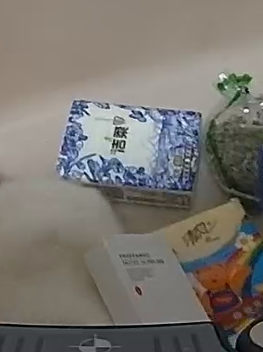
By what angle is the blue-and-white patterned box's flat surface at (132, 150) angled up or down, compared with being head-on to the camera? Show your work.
Normal (right, down, forward): x=-0.01, y=-0.53, z=-0.85
Result: Up by 34 degrees
